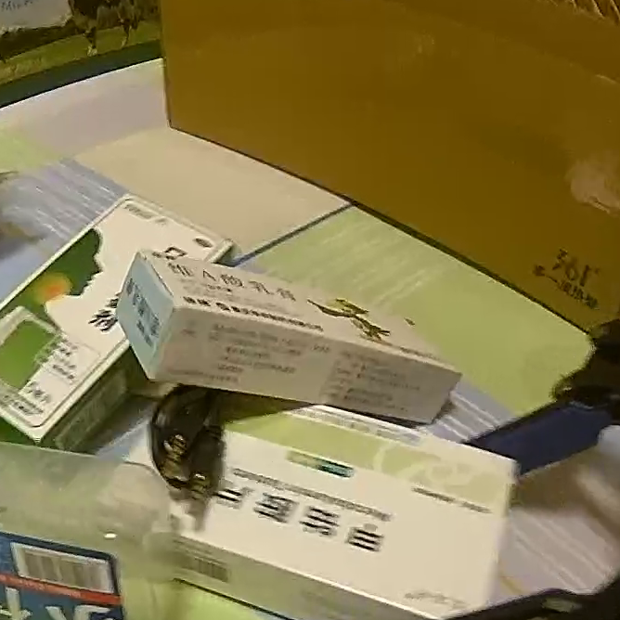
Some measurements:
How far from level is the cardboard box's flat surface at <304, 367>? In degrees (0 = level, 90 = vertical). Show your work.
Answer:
Normal (right, down, forward): x=0.46, y=0.47, z=-0.75
Up: x=0.11, y=-0.80, z=-0.59
Result: 83°
